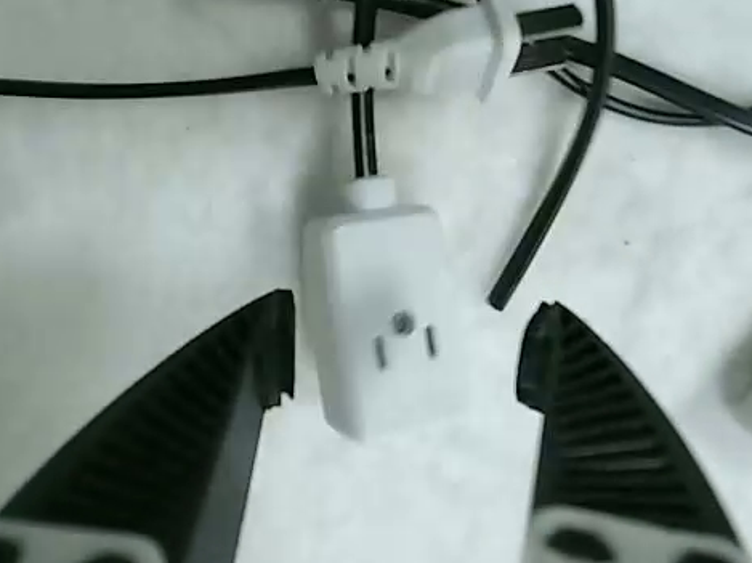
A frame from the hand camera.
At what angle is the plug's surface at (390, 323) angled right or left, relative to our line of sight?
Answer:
17 deg right
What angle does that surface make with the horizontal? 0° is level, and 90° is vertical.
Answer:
13 deg
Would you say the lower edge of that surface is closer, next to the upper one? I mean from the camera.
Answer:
No
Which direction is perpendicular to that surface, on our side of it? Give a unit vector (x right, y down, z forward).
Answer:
[0.27, 0.16, -0.95]
